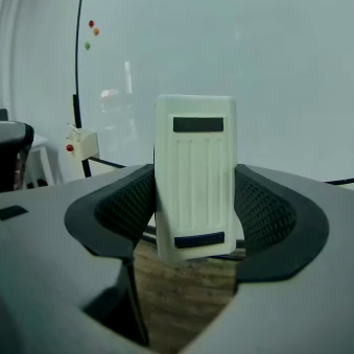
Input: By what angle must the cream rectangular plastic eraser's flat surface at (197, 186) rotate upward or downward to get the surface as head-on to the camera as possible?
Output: turn it 28° up
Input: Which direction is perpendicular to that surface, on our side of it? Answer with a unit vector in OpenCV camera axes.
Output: (0.01, 0.42, -0.91)
